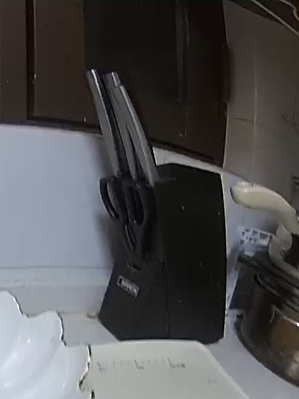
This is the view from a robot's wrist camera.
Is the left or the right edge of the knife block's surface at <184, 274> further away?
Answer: right
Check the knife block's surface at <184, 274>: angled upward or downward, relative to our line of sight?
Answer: down
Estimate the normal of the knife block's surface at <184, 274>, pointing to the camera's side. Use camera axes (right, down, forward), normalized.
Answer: [0.57, 0.16, -0.80]
